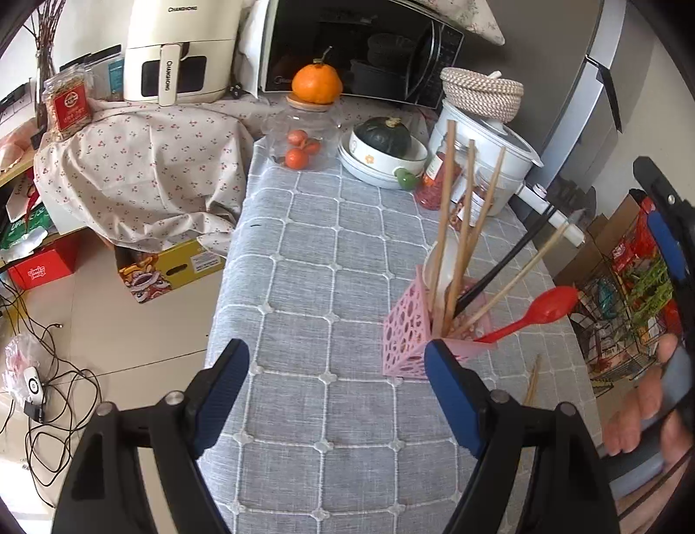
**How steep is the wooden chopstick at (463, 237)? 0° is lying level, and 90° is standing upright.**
64 deg

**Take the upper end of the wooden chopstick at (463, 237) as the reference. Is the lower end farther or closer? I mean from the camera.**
Farther

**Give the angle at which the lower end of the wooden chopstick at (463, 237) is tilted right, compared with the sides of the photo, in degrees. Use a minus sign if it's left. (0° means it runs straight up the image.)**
-8

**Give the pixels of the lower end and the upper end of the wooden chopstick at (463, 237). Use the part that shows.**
(444, 335) and (472, 139)

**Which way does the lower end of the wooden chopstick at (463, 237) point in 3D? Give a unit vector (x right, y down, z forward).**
[0.05, 0.86, 0.51]

